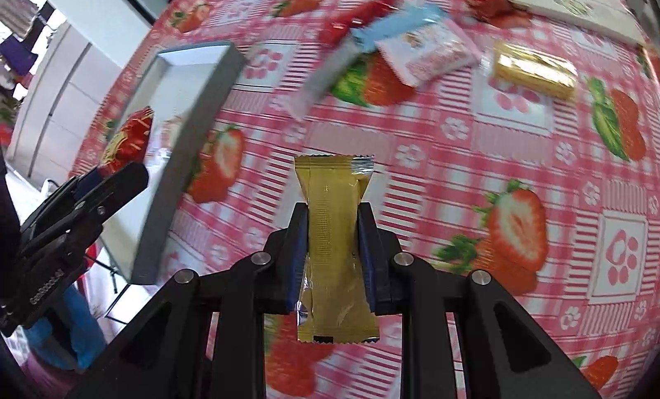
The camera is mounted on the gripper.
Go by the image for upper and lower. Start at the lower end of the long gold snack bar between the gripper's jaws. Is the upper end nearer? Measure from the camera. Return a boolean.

False

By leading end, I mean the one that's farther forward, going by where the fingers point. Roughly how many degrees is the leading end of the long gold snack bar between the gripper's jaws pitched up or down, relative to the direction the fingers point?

41 degrees up.

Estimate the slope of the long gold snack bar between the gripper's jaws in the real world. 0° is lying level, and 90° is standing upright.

8 degrees.

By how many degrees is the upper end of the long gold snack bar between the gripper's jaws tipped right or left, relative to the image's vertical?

1 degree left.

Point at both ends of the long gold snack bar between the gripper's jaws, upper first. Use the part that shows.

[330, 155] and [335, 343]

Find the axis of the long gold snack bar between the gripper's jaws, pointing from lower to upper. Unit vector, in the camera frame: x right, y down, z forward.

[-0.02, -0.93, 0.37]

